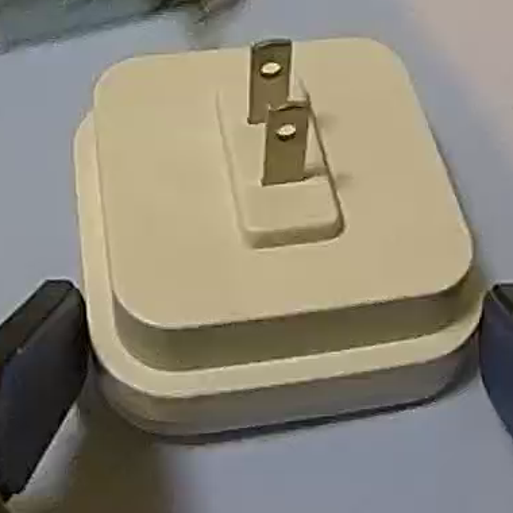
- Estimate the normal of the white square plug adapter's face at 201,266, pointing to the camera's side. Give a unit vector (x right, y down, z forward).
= x=0.02, y=-0.51, z=-0.86
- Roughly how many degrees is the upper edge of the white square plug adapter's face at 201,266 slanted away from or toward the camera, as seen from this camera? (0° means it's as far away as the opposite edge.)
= 30° away from the camera
